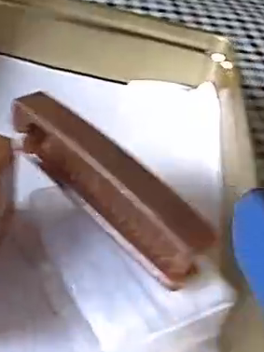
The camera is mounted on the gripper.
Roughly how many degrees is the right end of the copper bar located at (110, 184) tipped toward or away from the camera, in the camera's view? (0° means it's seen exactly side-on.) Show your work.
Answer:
Ends: right (206, 266); left (14, 101)
Axis, left to right (right, down, forward): x=0.69, y=0.57, z=-0.45
Result: 30 deg toward the camera.
